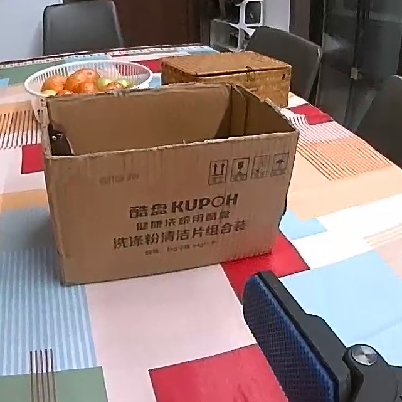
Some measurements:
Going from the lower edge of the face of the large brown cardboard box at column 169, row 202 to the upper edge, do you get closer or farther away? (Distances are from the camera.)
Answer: Closer.
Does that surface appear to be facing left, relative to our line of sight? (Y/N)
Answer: N
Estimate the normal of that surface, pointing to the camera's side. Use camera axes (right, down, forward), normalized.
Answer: x=0.32, y=0.58, z=-0.74
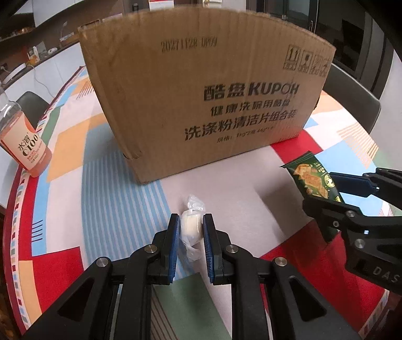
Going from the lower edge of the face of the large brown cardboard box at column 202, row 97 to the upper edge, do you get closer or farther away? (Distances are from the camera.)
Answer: Closer.
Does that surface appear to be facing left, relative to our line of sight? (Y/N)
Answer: N
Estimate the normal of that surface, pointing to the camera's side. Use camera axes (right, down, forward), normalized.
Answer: x=0.37, y=0.78, z=-0.51
